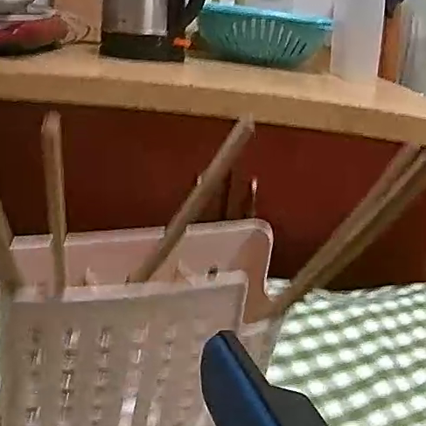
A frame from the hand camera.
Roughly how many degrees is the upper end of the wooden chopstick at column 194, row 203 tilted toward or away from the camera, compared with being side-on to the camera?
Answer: toward the camera by 15°
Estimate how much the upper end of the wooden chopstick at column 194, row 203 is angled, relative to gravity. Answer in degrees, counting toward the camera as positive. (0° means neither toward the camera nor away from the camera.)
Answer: -4
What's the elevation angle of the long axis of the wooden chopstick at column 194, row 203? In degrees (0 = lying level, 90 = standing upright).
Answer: 63°
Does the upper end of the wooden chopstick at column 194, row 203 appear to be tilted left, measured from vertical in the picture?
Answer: nope
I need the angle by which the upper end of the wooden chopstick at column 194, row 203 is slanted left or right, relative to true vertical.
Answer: right by 27°
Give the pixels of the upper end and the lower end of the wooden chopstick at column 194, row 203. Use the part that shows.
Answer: column 251, row 118 and column 135, row 287
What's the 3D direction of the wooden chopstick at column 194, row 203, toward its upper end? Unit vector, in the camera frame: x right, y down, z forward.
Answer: (0.57, -0.79, -0.24)
